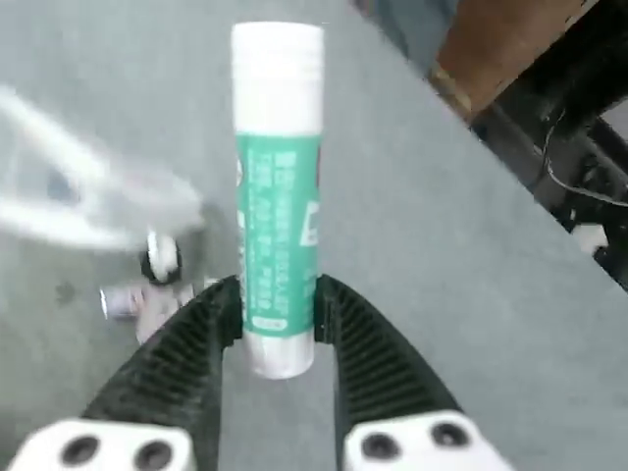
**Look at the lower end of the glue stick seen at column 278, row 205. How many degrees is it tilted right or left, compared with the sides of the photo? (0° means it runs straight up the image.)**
0 deg

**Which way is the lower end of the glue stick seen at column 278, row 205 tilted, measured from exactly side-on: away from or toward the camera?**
away from the camera

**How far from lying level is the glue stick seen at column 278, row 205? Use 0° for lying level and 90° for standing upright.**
37 deg

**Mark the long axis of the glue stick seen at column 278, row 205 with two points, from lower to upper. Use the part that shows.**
column 278, row 379 and column 278, row 21

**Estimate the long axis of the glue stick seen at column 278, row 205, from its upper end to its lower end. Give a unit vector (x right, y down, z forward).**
(-0.02, 0.95, 0.30)

